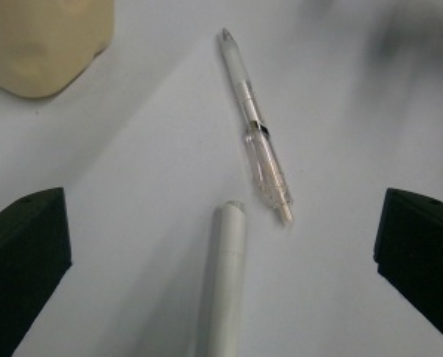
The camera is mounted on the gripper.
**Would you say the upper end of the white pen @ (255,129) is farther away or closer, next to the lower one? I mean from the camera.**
Farther away

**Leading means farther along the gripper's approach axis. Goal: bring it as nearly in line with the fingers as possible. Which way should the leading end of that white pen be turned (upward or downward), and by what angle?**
Turn it down by 49°

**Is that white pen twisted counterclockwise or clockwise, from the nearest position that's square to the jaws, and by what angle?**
CCW by 13°

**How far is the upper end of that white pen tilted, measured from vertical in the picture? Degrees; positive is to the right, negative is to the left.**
-17

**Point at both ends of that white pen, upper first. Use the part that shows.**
(224,28) and (283,224)

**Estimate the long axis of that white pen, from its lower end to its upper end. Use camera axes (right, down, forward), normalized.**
x=-0.21, y=-0.91, z=0.37

